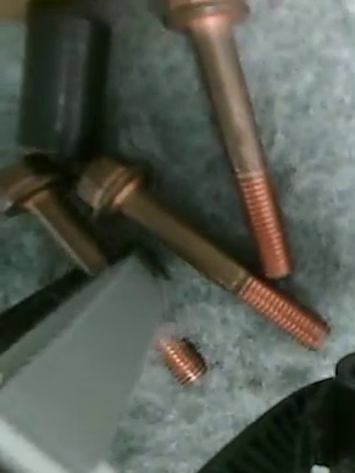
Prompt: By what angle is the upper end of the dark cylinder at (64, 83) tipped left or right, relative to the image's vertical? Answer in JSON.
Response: {"direction": "right", "degrees": 7}

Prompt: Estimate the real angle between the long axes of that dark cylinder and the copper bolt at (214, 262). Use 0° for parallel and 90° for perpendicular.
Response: 67 deg

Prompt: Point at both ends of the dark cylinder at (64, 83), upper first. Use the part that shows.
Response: (74, 0) and (55, 161)

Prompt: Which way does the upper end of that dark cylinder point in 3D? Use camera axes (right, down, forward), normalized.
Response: [0.17, -0.94, -0.28]

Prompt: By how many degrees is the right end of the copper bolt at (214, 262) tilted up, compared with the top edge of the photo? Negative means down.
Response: -36

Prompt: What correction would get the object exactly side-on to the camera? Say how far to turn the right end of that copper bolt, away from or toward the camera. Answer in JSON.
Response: {"turn": "away", "degrees": 7}

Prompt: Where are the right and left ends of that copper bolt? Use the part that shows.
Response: (323, 342) and (86, 168)

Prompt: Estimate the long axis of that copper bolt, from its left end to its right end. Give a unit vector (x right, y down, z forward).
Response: [0.77, 0.61, -0.18]

